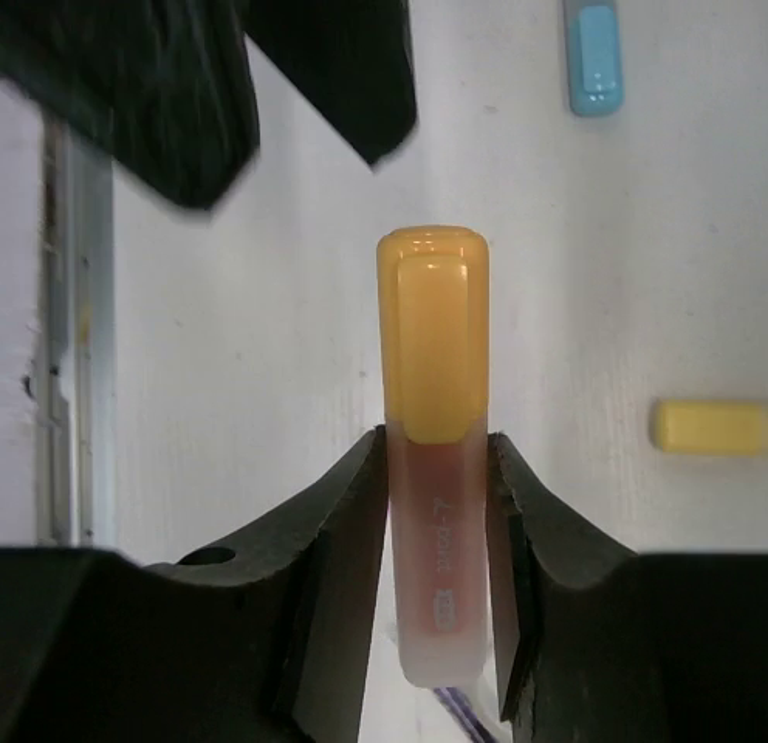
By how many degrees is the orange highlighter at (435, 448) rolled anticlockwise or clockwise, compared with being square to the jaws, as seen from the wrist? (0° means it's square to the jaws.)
Anticlockwise by 1 degree
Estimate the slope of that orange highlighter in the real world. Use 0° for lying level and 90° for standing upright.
24 degrees
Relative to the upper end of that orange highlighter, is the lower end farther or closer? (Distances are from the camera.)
Farther
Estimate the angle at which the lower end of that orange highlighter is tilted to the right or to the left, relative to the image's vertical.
Right by 2 degrees
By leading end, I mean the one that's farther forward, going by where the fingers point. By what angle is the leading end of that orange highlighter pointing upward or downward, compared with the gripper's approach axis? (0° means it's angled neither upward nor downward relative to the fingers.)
Up by 60 degrees
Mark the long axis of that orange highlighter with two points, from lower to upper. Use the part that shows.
(443, 686) and (428, 226)
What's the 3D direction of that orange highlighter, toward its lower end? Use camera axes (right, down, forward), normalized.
x=0.06, y=0.94, z=0.34
